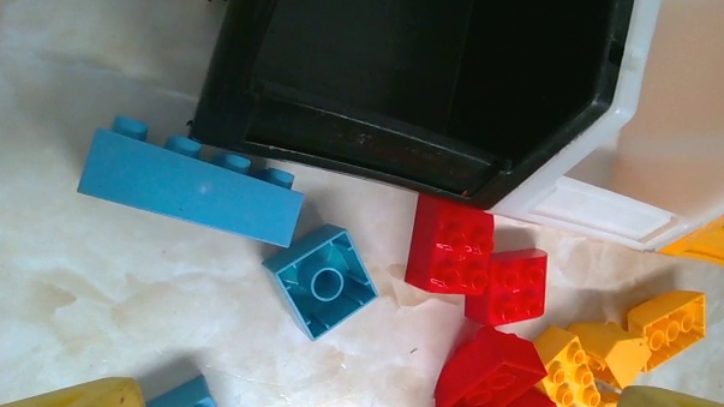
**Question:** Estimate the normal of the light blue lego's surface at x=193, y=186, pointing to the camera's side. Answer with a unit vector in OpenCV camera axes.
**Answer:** x=0.44, y=0.08, z=-0.89

